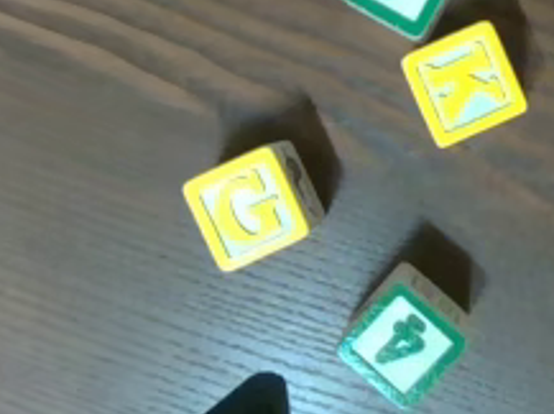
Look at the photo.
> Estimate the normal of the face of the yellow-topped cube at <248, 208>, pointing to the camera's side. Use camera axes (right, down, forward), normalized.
x=-0.22, y=0.13, z=-0.97
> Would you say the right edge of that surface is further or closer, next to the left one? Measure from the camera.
Closer
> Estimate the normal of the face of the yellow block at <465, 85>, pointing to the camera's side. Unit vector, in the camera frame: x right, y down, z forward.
x=-0.21, y=0.15, z=-0.97
